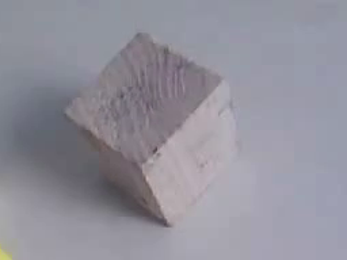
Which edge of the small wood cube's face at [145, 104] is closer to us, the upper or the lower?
Lower

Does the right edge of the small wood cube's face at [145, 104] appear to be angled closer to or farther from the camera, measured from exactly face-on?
Closer

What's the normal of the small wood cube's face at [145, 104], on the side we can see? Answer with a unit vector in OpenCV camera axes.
(-0.27, -0.56, -0.78)

